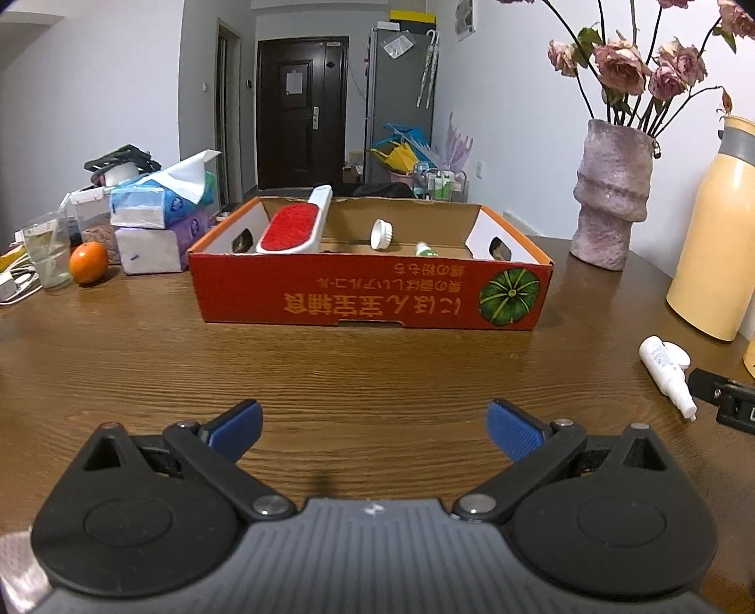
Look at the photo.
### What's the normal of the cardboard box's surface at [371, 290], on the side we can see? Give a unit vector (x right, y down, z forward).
[0.02, 0.53, -0.85]

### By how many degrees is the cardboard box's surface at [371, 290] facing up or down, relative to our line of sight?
29° down

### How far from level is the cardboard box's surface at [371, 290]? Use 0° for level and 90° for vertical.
88°

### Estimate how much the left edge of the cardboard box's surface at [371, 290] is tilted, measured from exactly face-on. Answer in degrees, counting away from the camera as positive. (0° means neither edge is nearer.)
-1

